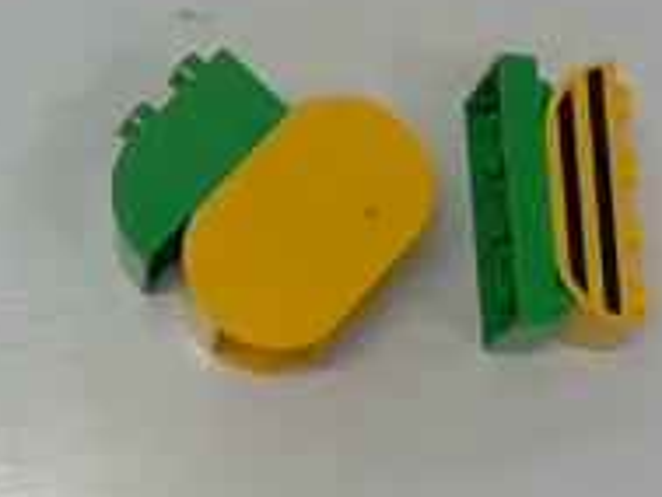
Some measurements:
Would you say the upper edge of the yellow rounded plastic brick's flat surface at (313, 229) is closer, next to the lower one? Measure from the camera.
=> nope
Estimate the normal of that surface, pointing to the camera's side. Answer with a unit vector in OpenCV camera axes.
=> [0.15, -0.25, -0.96]
